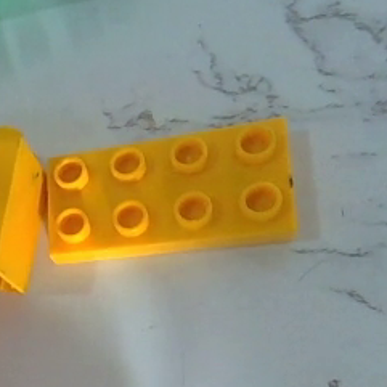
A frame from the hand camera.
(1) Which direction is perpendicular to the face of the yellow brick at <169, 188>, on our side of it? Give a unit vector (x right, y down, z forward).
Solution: [-0.06, -0.34, -0.94]
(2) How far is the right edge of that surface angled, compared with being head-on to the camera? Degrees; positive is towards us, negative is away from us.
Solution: 6
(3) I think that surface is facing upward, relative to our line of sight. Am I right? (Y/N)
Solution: Y
